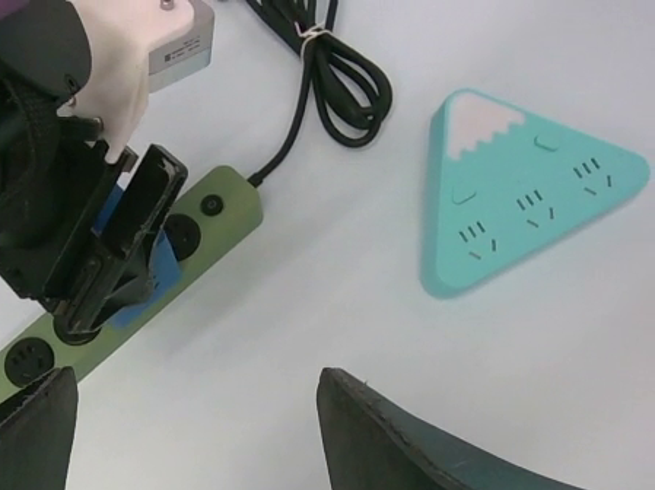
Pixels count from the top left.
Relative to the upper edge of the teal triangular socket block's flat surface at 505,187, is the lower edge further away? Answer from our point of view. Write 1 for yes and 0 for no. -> 0
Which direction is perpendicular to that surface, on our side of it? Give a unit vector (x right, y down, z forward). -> (0.05, -0.36, -0.93)
